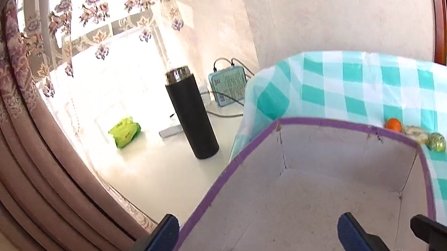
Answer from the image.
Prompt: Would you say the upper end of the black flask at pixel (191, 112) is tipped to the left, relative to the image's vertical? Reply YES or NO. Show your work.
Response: Ends: upper (176, 67); lower (209, 157)
Result: YES

